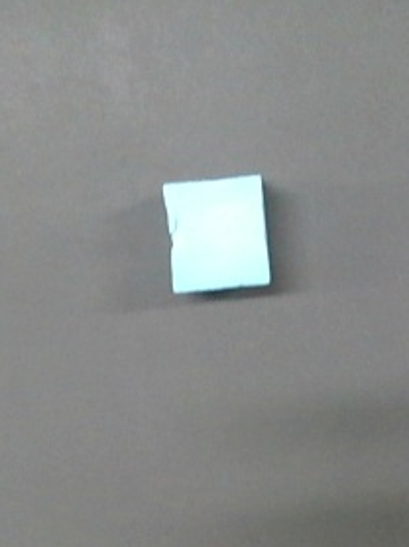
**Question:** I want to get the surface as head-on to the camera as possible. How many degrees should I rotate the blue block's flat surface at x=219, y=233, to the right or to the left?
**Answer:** Turn it right by 5°

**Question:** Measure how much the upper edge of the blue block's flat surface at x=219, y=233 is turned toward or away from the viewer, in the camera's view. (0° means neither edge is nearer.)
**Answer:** Toward by 3°

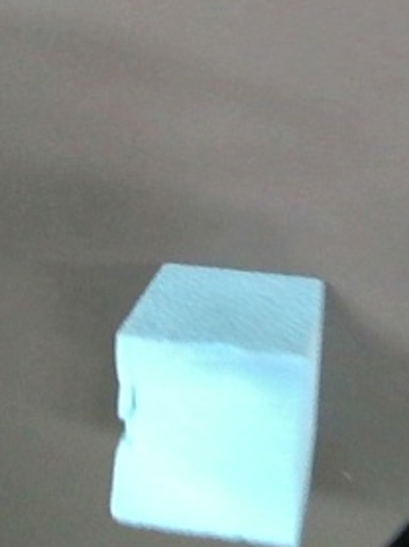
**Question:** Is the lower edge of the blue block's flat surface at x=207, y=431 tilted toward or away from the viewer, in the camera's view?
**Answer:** Away

